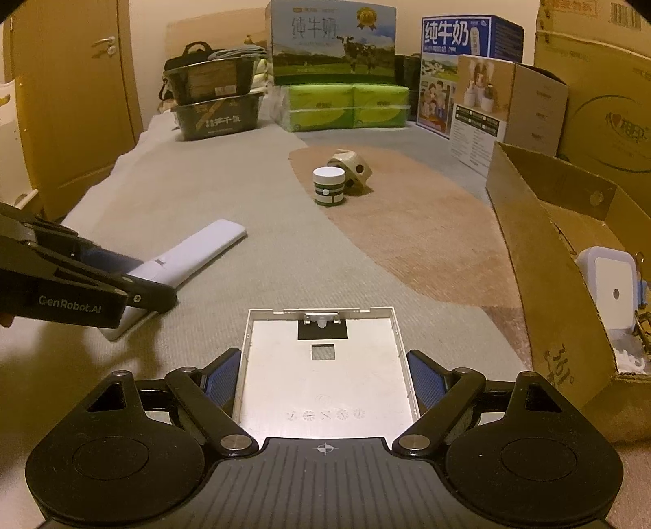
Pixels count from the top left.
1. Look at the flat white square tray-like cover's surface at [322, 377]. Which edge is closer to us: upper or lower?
the lower edge
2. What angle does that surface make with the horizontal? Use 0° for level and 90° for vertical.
2°
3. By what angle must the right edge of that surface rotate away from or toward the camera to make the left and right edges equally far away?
0°
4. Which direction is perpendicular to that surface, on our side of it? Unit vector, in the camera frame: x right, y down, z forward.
[0.00, -0.77, -0.64]
